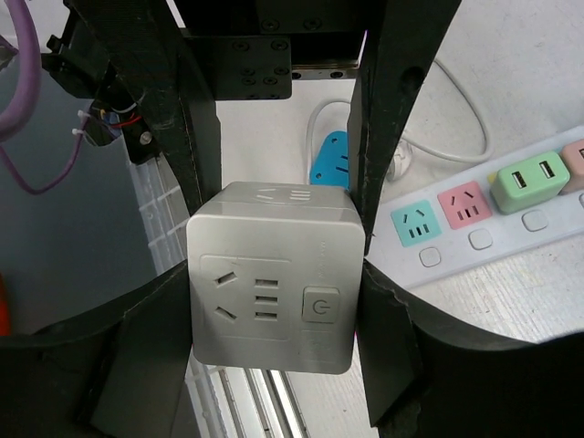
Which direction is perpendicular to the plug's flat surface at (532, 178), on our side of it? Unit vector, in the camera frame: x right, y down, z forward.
[-0.36, -0.22, -0.91]
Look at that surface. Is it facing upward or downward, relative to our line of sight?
Up
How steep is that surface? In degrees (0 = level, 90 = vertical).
1°
